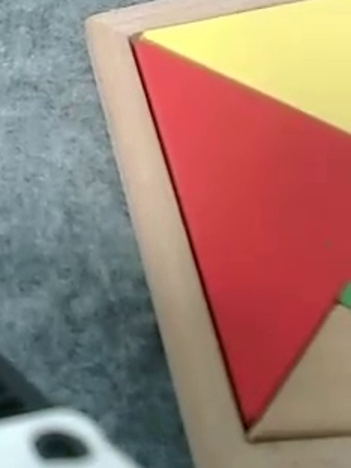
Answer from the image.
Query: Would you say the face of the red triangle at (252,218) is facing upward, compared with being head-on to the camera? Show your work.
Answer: Normal (right, down, forward): x=0.00, y=-0.30, z=-0.95
Result: Yes
